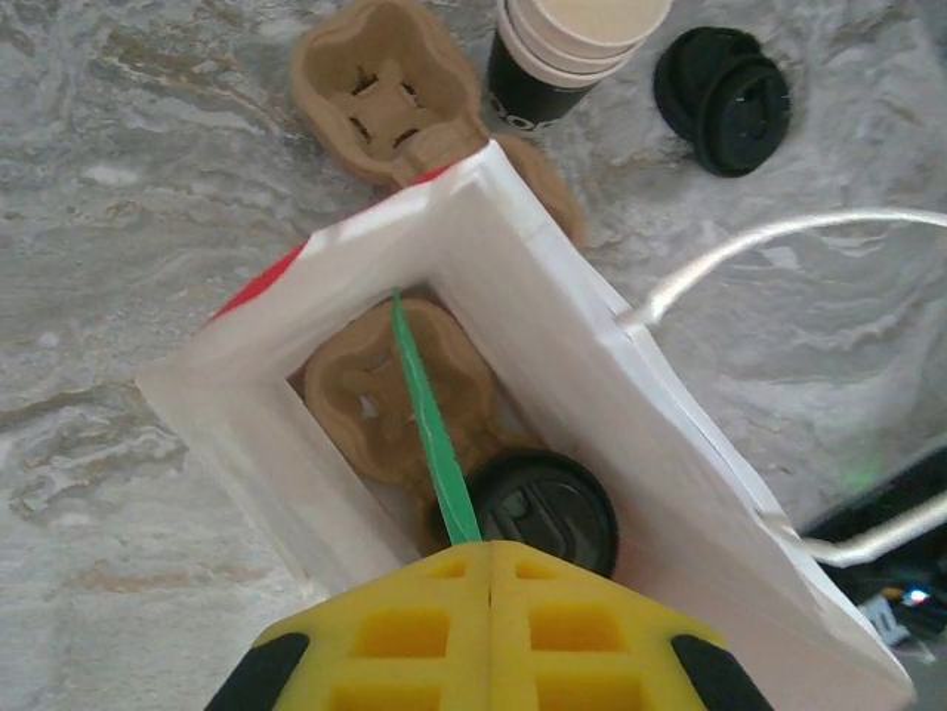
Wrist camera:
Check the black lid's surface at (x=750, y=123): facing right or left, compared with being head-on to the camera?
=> right
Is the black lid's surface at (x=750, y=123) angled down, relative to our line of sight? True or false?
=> true
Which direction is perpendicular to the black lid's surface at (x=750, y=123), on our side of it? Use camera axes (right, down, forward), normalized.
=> x=0.34, y=0.41, z=-0.85
